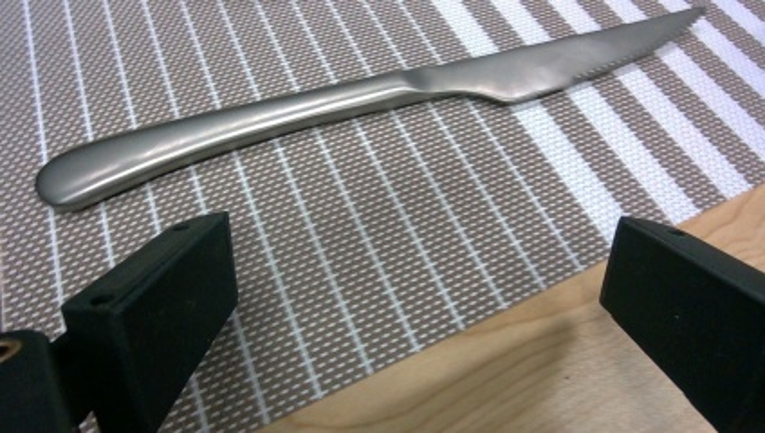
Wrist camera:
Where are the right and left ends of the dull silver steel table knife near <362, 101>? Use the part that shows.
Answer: <702, 31> and <28, 172>
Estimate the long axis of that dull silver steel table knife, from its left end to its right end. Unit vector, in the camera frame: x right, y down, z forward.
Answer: (0.95, -0.25, 0.18)
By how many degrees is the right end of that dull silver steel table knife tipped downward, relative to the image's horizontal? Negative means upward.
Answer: -12
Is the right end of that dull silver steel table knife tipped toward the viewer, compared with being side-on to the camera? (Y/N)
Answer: N
